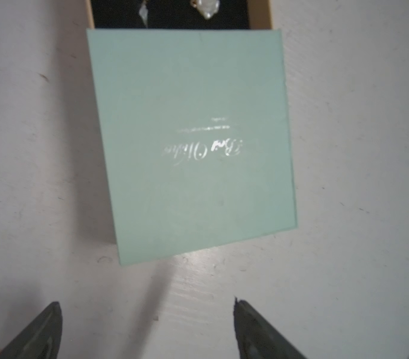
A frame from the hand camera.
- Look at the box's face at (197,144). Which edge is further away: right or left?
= Right.
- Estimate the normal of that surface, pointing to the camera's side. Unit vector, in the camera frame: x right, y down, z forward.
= [0.54, 0.05, -0.84]
